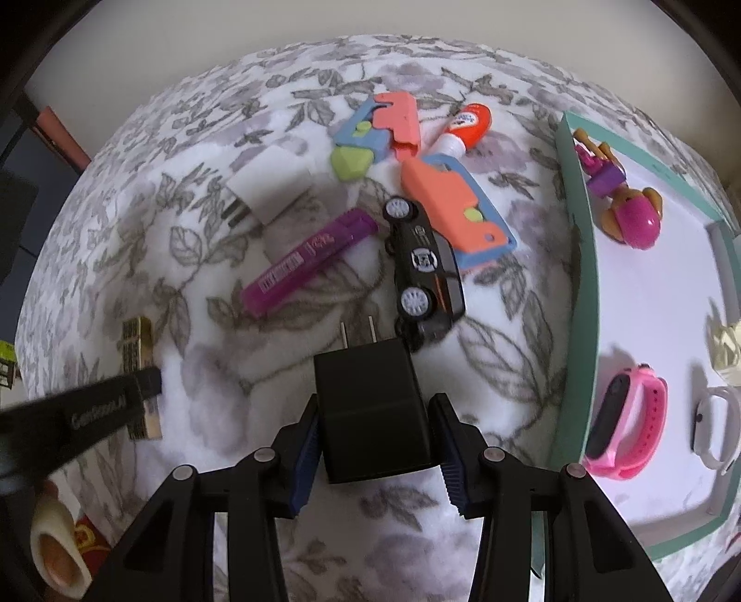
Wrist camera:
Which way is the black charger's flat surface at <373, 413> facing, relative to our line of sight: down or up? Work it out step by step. Normal (right, down, forward): x=-0.13, y=-0.51, z=-0.85
Result: up
